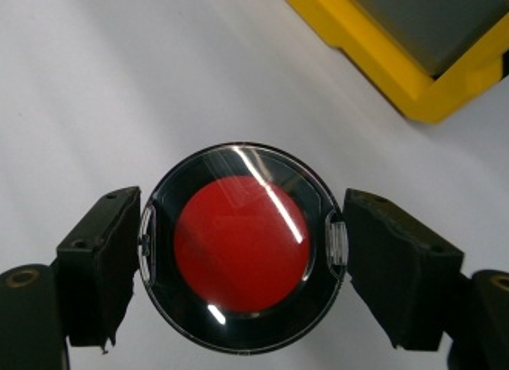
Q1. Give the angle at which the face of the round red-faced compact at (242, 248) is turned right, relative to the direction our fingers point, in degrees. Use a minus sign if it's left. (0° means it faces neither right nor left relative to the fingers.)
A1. -3

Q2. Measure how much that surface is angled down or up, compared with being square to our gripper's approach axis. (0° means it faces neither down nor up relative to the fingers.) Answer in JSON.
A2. {"direction": "up", "degrees": 27}

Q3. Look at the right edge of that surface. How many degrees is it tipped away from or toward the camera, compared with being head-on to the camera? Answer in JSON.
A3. {"direction": "away", "degrees": 4}

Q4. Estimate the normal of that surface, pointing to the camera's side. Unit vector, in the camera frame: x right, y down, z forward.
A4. [0.10, -0.16, -0.98]

